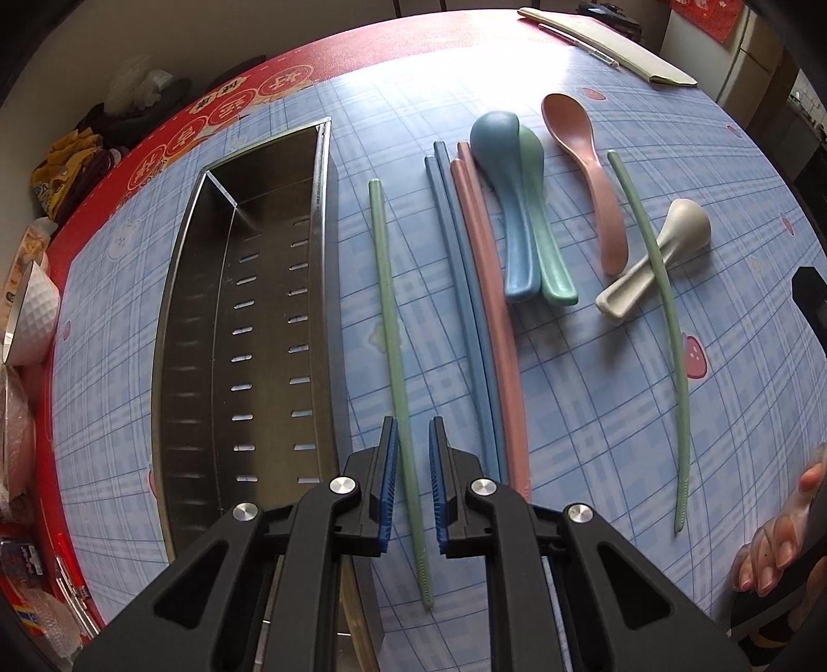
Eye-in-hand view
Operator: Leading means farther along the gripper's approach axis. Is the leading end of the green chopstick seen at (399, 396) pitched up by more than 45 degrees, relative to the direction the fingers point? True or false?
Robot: True.
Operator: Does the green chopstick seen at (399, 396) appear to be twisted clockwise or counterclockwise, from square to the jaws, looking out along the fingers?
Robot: Counterclockwise.
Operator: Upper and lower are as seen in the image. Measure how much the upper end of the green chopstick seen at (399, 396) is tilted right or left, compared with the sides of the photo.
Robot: Left by 7 degrees.
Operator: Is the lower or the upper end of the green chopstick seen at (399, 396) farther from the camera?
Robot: Upper.
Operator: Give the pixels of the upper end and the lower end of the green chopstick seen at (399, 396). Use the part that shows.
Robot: (374, 178) and (429, 610)
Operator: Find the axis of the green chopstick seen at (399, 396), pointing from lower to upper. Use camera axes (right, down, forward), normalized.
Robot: (-0.13, -0.94, 0.31)
